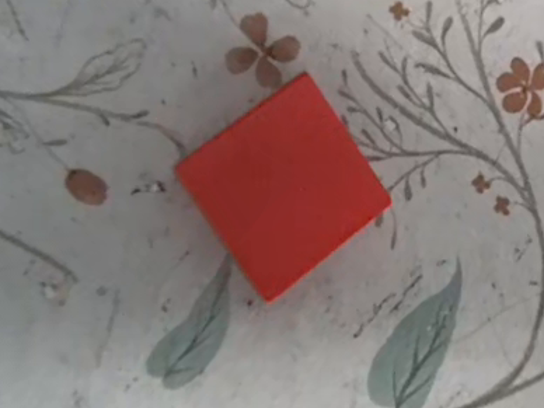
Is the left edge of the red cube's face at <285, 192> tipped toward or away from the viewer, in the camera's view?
toward
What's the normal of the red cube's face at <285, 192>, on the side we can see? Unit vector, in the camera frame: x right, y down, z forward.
(0.15, -0.01, -0.99)
